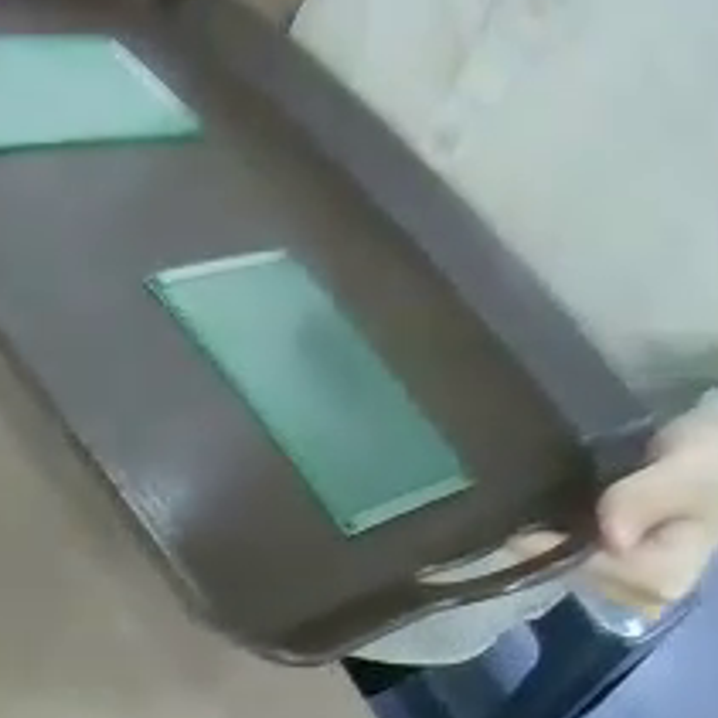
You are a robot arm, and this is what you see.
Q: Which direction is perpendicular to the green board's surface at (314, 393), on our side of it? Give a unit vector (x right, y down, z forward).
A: x=0.49, y=-0.67, z=-0.56
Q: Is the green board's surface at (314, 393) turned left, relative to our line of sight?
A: nope
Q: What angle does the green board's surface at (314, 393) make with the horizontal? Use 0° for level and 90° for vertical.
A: 7 degrees
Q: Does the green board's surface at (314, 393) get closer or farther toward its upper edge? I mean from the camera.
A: farther
